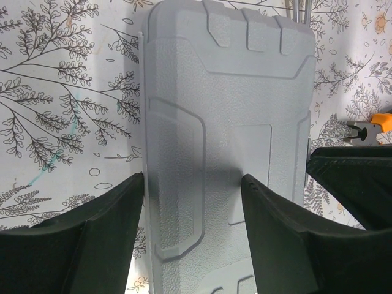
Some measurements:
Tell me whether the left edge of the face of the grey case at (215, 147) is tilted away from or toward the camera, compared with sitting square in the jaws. Toward.
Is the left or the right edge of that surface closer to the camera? Left.
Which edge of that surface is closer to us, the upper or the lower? Upper.
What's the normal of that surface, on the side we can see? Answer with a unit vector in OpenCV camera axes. [0.43, 0.15, -0.89]
